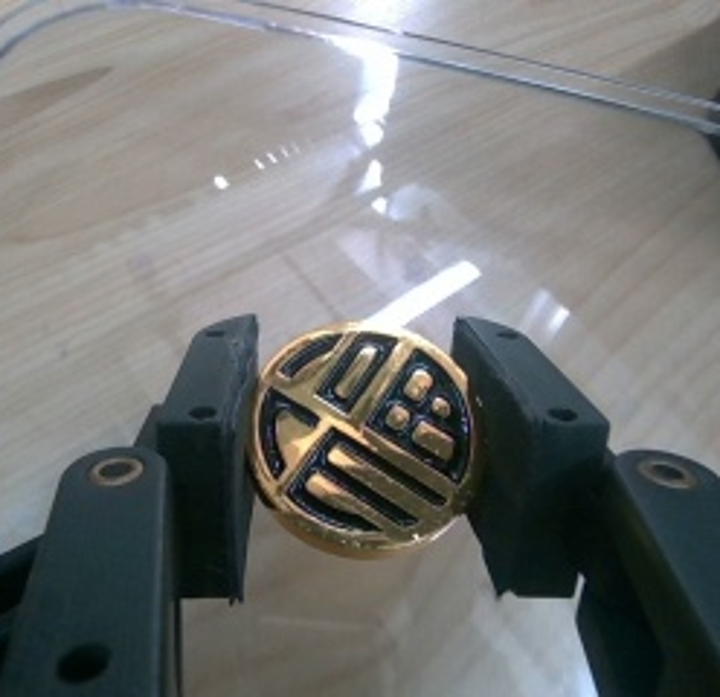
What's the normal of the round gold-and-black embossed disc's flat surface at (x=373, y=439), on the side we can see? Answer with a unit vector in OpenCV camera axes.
[0.02, -0.41, -0.91]
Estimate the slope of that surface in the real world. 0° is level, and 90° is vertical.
8 degrees
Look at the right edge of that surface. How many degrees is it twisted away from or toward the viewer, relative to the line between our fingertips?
4 degrees toward
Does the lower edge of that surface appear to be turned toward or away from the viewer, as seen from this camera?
toward
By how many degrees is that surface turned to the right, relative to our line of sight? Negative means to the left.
2
